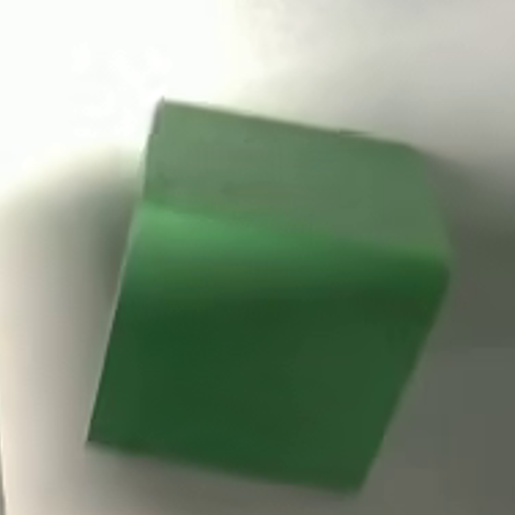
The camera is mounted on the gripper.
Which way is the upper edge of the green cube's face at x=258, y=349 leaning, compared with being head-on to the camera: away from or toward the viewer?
Toward.
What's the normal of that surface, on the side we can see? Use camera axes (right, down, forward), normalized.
x=0.02, y=0.42, z=-0.91
